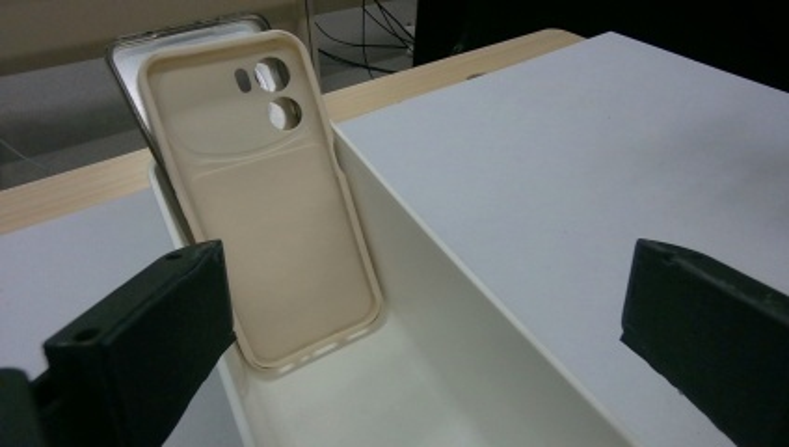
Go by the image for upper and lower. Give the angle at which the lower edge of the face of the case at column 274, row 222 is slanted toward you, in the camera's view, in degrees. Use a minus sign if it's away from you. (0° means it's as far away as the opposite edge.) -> -4
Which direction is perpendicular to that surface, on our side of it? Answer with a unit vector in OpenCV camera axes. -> (0.37, 0.08, -0.93)
